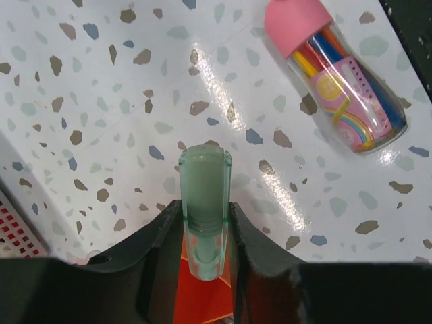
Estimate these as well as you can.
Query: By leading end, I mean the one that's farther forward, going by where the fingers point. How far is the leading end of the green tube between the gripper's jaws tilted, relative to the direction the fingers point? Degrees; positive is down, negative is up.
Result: -65
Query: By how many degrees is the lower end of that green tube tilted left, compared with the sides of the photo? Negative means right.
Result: -1
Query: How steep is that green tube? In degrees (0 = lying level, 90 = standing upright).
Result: 8°
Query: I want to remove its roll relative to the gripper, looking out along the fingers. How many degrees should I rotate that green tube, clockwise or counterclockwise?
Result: 0°
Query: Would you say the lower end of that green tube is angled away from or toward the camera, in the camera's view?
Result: away from the camera
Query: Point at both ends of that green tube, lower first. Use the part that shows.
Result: (205, 280) and (203, 145)
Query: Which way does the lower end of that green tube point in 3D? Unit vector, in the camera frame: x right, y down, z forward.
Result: [-0.01, 0.92, 0.38]
